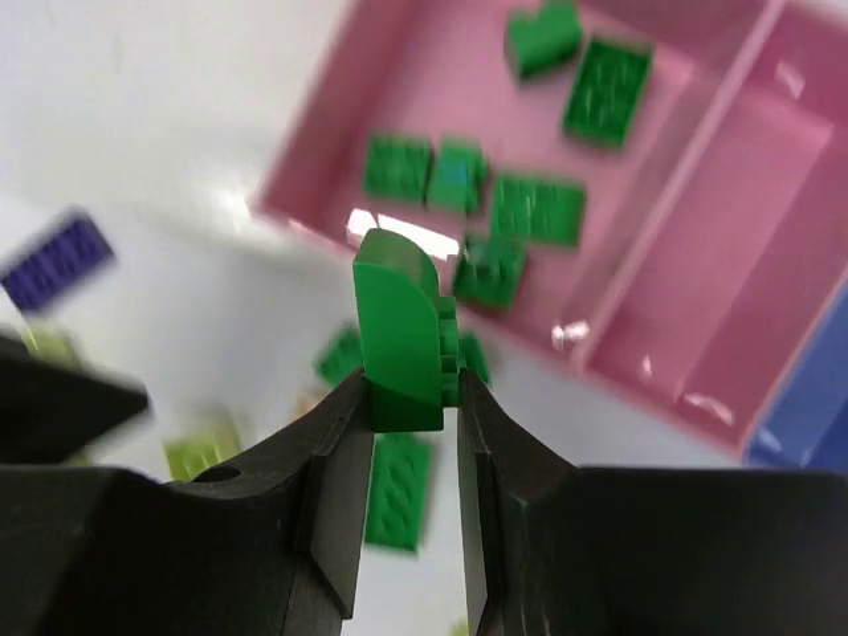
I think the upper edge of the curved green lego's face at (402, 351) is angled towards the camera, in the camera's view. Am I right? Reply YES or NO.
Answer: YES
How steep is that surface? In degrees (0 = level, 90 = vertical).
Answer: 20°.
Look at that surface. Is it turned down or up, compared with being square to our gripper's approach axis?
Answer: Up.
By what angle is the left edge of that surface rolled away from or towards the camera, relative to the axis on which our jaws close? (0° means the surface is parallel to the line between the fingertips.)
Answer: 1° away.
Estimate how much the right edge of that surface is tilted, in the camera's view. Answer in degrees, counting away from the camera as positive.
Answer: -5
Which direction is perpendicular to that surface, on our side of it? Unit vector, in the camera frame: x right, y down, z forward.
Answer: [-0.04, 0.41, -0.91]
